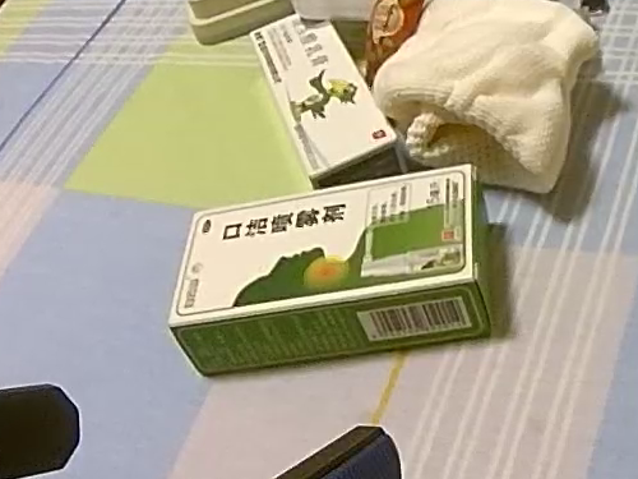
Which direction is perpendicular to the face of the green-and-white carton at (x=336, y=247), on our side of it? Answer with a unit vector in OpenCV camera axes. (-0.32, -0.66, -0.68)
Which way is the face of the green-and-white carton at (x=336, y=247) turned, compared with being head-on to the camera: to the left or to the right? to the left
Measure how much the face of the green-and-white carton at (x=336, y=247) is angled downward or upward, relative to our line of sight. upward by 43 degrees
